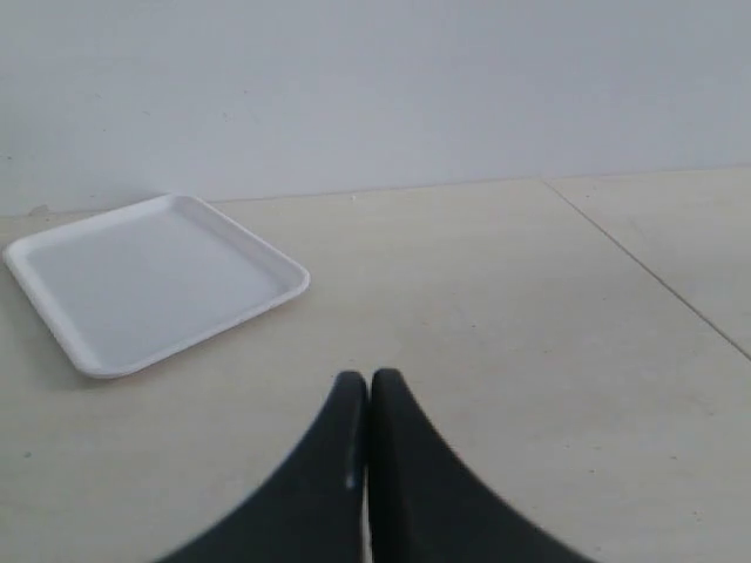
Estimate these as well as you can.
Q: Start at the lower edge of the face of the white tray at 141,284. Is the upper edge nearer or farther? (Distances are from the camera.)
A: farther
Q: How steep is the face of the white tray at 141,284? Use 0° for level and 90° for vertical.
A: 0°
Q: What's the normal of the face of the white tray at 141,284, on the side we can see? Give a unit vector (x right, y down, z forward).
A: [0.01, -0.84, -0.54]
